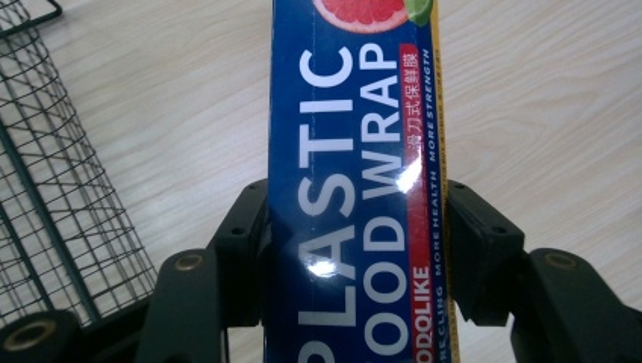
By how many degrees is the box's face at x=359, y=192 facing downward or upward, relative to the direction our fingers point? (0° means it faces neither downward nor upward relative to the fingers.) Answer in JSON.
{"direction": "up", "degrees": 28}

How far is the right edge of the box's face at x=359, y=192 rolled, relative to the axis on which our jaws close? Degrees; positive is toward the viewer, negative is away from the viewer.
6

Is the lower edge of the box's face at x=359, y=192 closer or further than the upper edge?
Closer.

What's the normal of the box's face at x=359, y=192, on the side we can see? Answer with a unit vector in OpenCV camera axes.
x=-0.10, y=-0.17, z=-0.98

